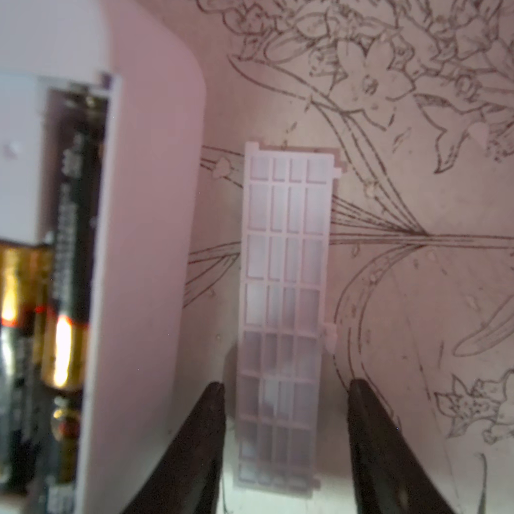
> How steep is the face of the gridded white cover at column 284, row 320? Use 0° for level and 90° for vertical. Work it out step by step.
Normal (right, down, forward): (-0.16, 0.22, -0.96)
Up: (-0.17, 0.22, -0.96)
Result: 1°
